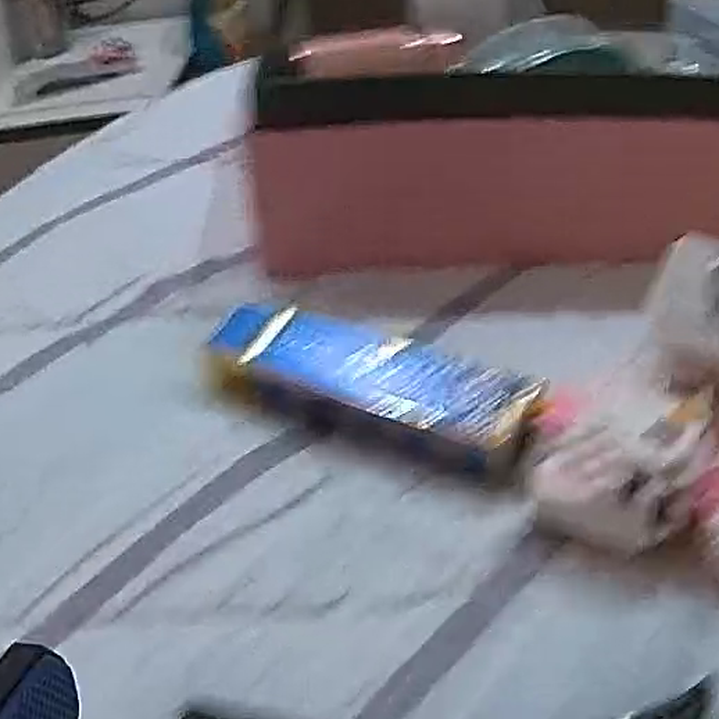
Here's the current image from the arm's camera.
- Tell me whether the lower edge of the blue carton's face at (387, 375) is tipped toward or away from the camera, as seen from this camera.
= Toward.
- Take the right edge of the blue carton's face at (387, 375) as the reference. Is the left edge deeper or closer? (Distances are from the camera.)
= Deeper.
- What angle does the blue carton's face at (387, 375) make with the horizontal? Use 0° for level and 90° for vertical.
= 10 deg.
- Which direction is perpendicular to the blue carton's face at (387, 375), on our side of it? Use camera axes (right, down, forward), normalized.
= [-0.15, -0.68, -0.72]
